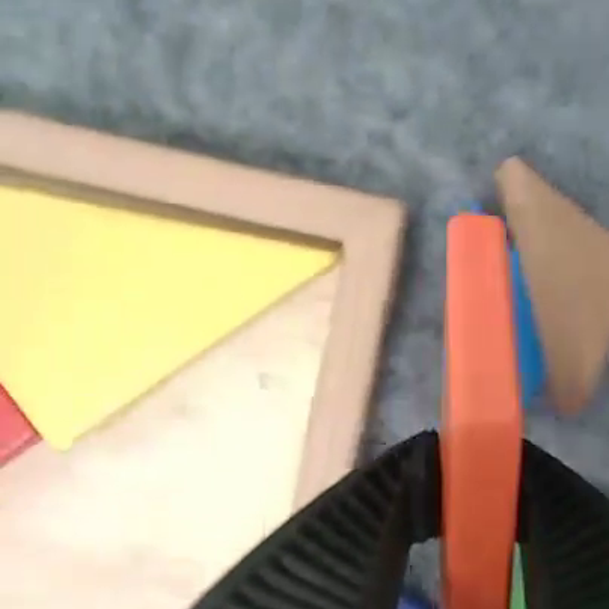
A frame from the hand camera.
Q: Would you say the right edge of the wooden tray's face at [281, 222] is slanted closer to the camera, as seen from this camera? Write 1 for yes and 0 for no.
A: 1
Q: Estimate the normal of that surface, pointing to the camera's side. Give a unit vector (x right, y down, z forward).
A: (-0.25, 0.12, -0.96)
